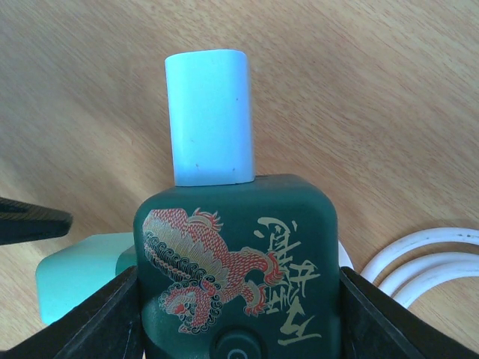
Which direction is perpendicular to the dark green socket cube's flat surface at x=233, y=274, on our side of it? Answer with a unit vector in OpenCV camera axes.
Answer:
[-0.06, 0.05, -1.00]
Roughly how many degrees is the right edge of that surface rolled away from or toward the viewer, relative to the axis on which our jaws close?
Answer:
Toward by 4°.
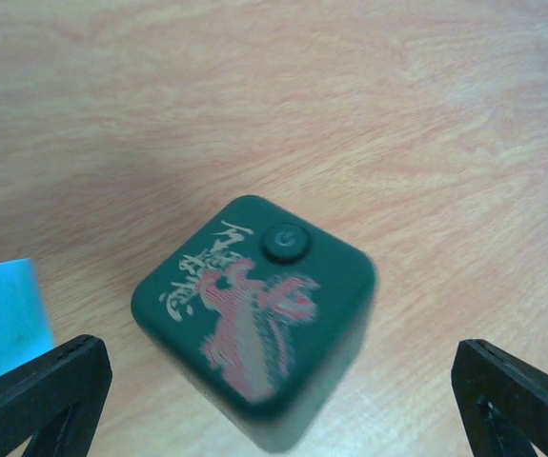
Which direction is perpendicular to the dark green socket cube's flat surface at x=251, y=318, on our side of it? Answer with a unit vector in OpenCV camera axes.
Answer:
[-0.06, -0.61, -0.79]
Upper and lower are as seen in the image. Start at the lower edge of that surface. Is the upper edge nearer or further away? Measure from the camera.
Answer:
Further away.
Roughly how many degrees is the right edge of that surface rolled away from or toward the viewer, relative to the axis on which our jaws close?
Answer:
Toward by 3°.
